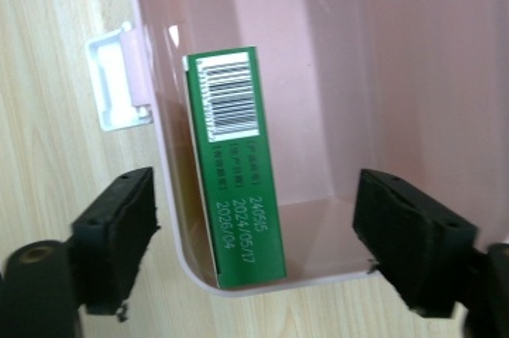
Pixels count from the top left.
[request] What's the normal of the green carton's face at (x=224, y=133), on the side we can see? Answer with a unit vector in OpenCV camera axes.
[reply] [0.09, 0.15, -0.98]
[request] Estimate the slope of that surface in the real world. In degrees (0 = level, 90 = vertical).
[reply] 3°
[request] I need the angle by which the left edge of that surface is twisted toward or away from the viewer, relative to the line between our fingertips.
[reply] 0°
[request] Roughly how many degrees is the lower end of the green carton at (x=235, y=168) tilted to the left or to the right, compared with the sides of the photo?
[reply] 8° to the right
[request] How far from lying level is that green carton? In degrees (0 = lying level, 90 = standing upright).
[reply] 3°
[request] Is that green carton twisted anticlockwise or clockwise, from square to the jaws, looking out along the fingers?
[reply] Anticlockwise
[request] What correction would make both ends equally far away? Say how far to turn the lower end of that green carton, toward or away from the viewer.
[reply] Turn it 11° toward the viewer
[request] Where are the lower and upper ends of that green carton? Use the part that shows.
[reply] (x=252, y=285) and (x=217, y=50)
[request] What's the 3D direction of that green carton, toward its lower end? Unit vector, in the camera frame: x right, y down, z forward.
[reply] [0.13, 0.97, 0.18]
